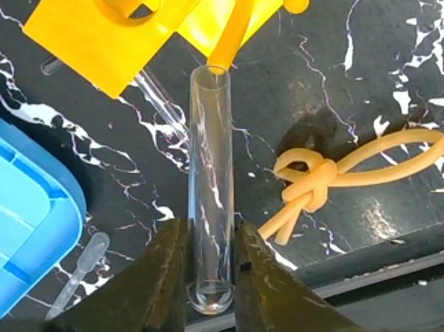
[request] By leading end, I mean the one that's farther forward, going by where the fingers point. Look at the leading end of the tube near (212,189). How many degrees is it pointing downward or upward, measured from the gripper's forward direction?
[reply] upward by 6 degrees
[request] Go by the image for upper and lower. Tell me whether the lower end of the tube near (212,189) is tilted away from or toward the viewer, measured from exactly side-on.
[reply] toward the viewer
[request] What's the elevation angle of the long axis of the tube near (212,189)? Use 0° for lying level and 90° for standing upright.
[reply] 69 degrees
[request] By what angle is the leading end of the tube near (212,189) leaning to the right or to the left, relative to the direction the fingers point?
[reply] to the left by 1 degree
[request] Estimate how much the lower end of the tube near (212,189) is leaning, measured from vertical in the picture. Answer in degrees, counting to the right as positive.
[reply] 0
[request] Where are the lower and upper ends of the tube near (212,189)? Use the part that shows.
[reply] (213,314) and (211,66)
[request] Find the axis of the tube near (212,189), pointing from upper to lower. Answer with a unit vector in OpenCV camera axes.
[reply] x=0.02, y=0.83, z=-0.55
